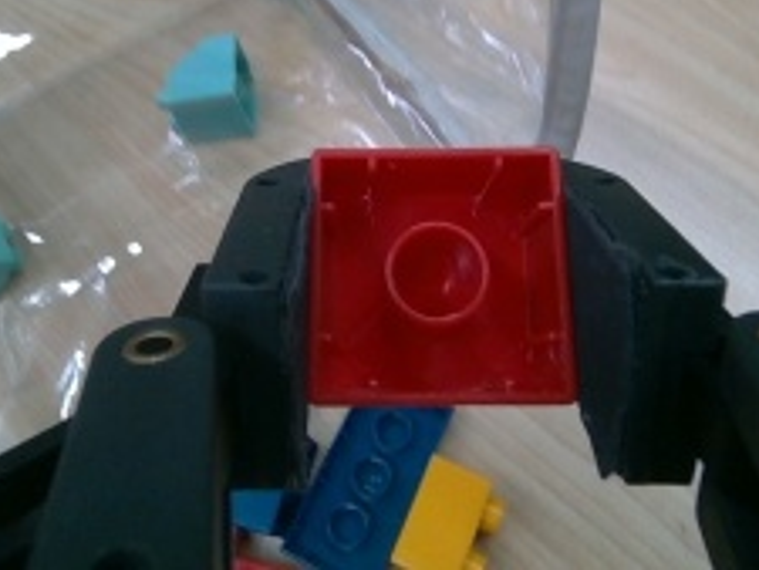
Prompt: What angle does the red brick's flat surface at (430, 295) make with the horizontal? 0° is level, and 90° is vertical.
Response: 15 degrees

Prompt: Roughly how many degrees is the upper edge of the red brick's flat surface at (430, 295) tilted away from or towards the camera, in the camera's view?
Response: Away from the camera by 5 degrees

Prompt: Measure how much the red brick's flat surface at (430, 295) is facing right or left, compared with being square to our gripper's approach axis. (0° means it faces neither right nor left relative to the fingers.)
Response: Left by 2 degrees

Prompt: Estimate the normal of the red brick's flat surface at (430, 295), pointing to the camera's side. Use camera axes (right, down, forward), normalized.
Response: [-0.01, -0.10, -1.00]

